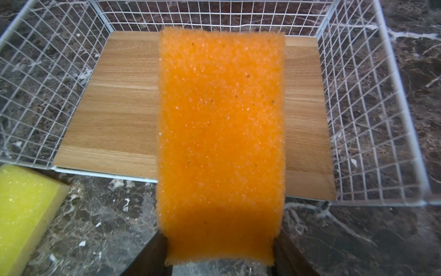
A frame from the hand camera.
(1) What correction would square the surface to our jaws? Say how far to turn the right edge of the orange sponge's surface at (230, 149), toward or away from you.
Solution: Turn it away from me by 2 degrees
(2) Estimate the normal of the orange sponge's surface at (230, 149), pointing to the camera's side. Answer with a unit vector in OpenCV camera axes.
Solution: x=-0.02, y=-0.08, z=-1.00
